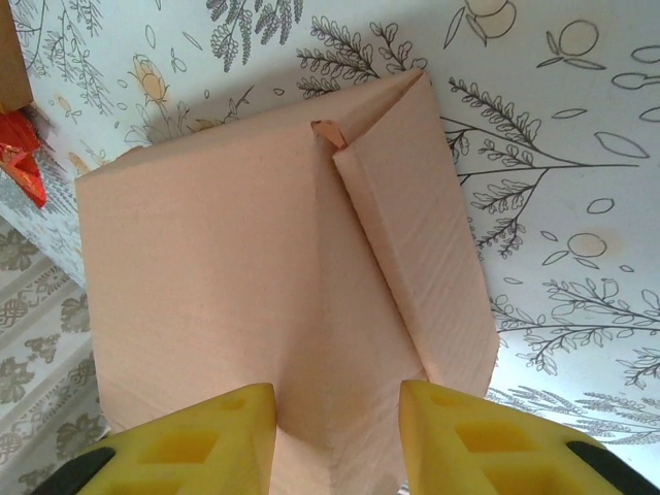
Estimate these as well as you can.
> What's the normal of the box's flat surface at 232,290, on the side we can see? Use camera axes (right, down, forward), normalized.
[-0.66, 0.14, -0.73]
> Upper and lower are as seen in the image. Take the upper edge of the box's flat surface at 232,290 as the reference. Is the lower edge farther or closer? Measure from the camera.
farther
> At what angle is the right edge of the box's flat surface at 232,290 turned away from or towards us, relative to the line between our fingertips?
towards us by 41°
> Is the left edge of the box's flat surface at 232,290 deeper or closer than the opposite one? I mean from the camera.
deeper
